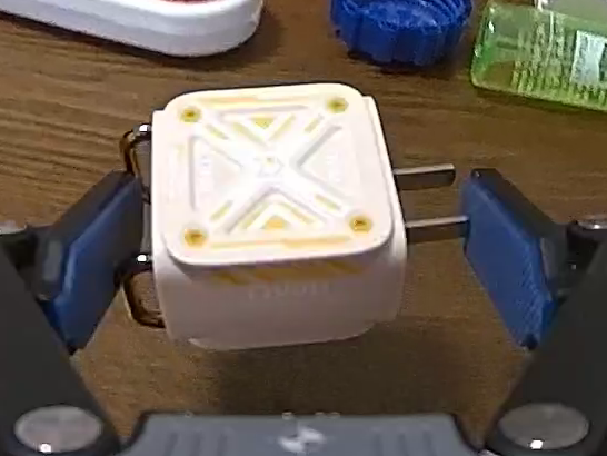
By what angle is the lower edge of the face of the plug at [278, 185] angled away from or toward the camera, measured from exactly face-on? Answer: toward the camera by 39°
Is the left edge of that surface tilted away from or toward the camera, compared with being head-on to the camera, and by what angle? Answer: toward the camera by 1°
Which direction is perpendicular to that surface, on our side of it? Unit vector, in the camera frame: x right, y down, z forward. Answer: x=0.03, y=-0.58, z=-0.81
